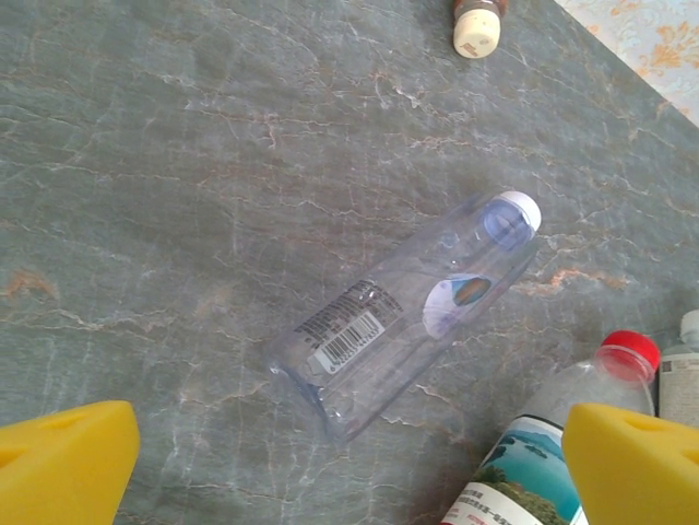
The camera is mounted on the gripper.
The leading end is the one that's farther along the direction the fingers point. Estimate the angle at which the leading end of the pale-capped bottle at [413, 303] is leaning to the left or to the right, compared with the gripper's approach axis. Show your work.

Ends: right [529, 196]; left [300, 405]
Axis, left to right (right, down, forward): x=0.68, y=-0.50, z=0.54
Fingers: x=0.00, y=-0.43, z=0.90
Result: Right by 44°

